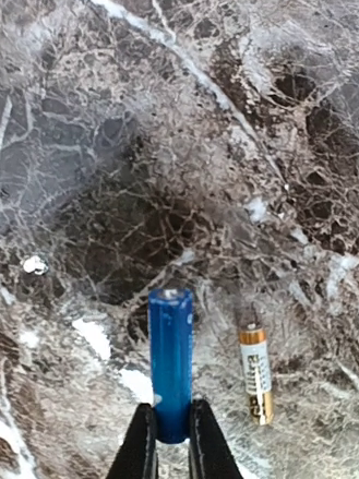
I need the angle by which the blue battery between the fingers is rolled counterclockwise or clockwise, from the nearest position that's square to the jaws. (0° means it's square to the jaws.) 0°
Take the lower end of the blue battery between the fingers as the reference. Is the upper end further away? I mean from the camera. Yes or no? no
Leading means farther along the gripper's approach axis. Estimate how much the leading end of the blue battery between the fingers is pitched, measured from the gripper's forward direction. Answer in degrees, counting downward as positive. -72
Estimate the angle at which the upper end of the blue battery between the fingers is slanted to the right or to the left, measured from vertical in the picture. to the left by 1°
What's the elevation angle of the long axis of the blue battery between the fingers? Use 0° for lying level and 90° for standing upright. 4°
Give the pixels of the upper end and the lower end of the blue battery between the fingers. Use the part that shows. <169, 289> and <172, 443>
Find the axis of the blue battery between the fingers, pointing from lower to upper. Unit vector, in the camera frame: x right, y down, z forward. x=-0.01, y=-0.99, z=-0.17
